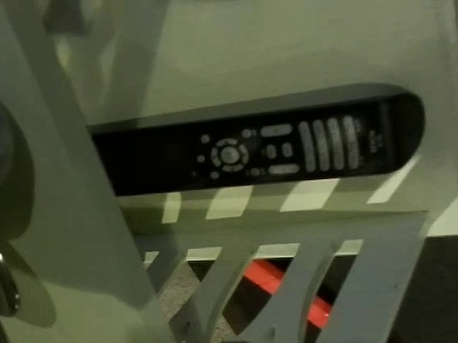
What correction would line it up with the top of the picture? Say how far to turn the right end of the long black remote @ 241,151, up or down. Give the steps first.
Ends: right 424,129; left 95,169
Result: Turn it down by 7°.
